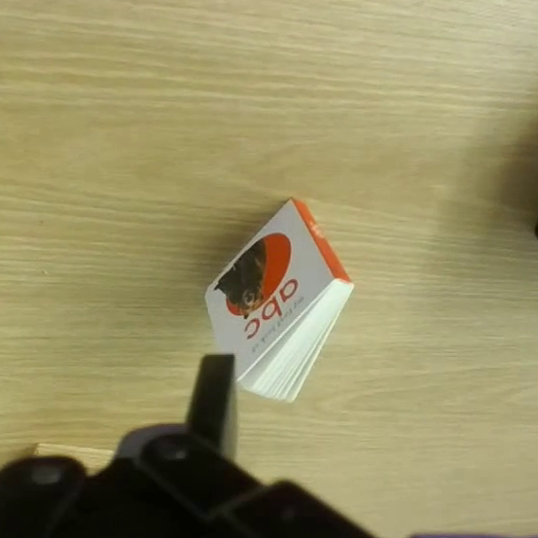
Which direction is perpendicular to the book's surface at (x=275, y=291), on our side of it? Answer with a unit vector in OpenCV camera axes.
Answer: [-0.73, -0.47, -0.49]
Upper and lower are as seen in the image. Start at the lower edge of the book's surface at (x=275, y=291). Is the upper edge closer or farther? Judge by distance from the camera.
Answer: farther
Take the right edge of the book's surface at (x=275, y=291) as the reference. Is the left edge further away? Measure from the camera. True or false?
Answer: true
